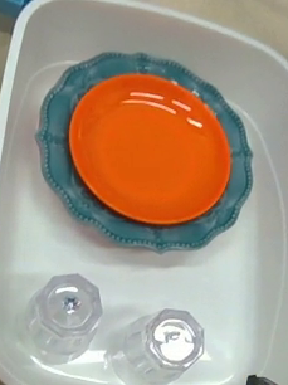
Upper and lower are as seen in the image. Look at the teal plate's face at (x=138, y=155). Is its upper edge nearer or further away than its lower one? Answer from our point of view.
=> Further away.
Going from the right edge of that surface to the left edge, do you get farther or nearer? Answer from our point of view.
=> Nearer.
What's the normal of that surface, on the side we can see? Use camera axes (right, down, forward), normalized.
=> x=0.29, y=-0.45, z=-0.85
